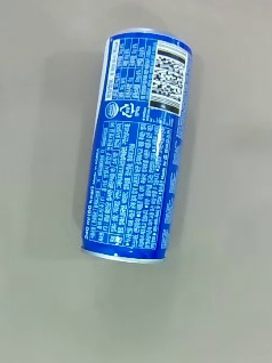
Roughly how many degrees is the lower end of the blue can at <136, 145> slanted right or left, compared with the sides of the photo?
Left by 5 degrees.
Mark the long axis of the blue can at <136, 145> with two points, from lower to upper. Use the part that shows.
<125, 261> and <147, 29>
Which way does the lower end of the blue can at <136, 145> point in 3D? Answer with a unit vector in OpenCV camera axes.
[-0.10, 0.99, -0.04]
